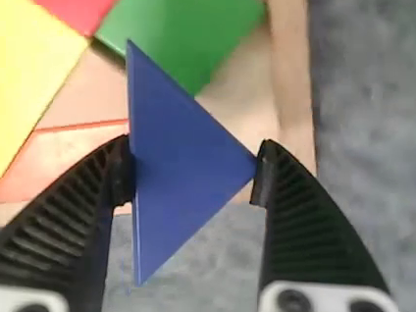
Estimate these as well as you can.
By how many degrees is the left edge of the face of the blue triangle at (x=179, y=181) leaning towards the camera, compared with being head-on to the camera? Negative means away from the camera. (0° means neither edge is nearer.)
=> 7
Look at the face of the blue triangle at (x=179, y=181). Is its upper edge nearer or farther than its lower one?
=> Nearer
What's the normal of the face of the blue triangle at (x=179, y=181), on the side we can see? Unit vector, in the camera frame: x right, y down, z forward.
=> x=0.16, y=0.48, z=-0.86
